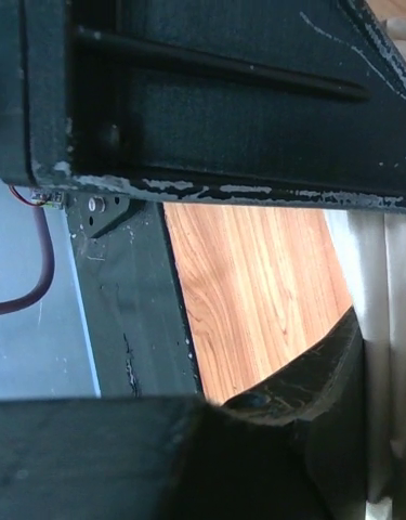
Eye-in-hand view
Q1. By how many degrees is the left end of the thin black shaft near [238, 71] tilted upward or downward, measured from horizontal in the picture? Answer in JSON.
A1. {"direction": "up", "degrees": 10}

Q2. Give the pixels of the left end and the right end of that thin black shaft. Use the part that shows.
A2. [76, 41] and [369, 95]

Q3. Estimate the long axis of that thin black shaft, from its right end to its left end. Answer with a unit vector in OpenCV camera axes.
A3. (-1.00, -0.04, 0.01)

